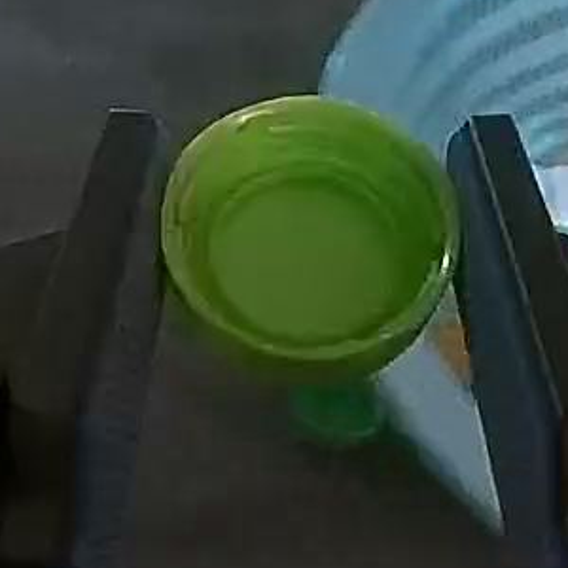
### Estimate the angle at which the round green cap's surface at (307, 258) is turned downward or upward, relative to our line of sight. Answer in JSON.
{"direction": "up", "degrees": 5}

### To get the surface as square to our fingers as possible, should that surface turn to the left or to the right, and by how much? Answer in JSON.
{"turn": "left", "degrees": 5}

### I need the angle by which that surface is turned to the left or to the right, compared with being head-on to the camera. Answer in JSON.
{"direction": "right", "degrees": 5}

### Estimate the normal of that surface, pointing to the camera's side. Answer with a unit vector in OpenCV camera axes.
(0.07, -0.07, -0.99)

